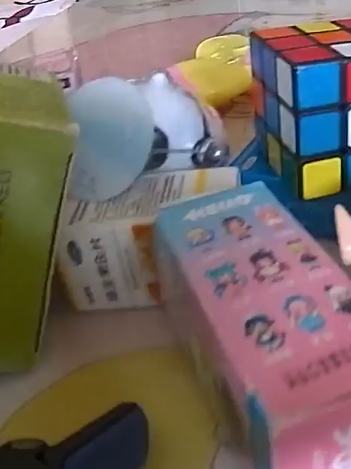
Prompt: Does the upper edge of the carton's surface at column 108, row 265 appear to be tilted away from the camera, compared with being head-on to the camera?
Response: Nope

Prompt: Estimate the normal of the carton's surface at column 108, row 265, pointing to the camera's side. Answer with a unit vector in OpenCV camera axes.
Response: (-0.07, 0.57, -0.82)

